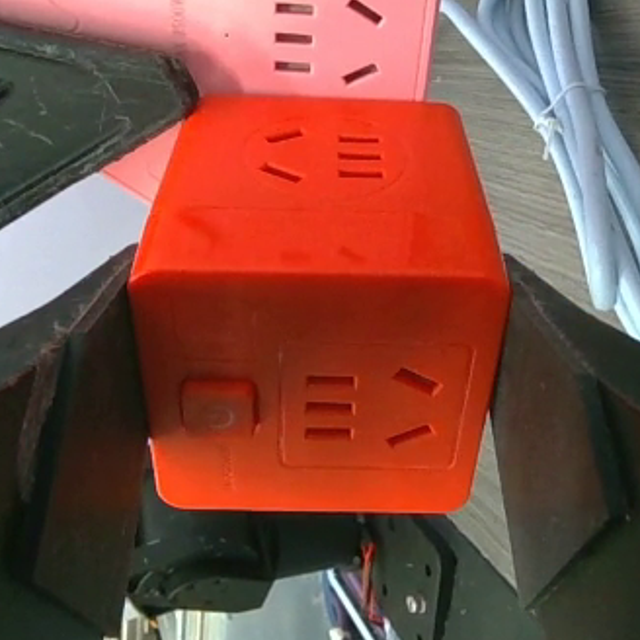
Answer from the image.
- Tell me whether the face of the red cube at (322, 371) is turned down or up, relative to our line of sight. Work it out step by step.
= Normal (right, down, forward): [0.00, 0.61, -0.79]
Result: down
